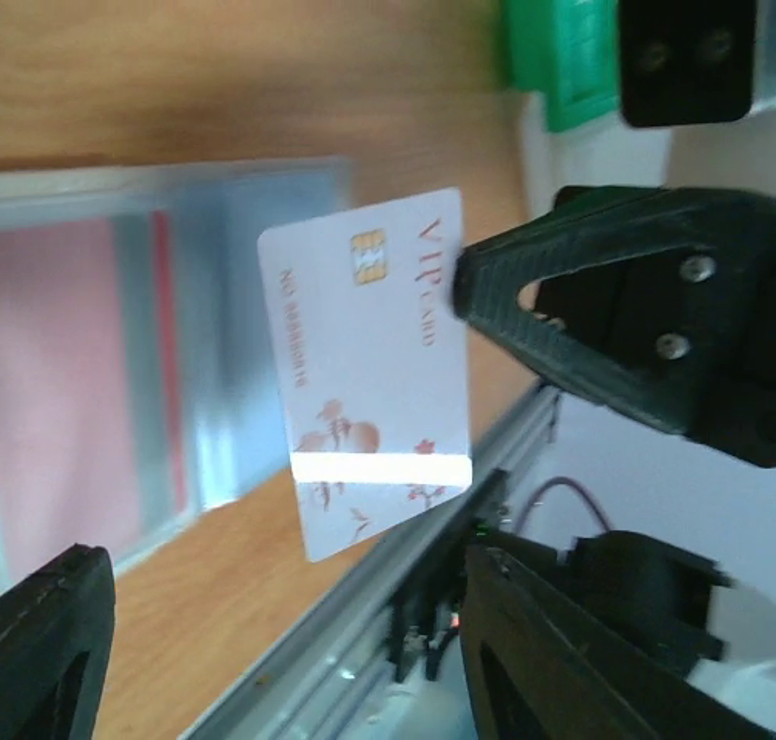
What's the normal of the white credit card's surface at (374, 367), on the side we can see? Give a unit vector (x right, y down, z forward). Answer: x=0.53, y=0.28, z=-0.80
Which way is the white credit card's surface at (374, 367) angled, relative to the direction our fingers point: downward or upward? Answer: Up
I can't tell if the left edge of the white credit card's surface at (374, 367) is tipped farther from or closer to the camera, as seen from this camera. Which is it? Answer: Closer
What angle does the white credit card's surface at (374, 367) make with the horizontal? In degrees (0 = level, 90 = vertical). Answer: 31°
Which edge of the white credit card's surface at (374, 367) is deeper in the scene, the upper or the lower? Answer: Lower
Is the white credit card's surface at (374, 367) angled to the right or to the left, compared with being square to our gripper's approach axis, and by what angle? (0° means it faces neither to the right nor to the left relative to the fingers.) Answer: 24° right
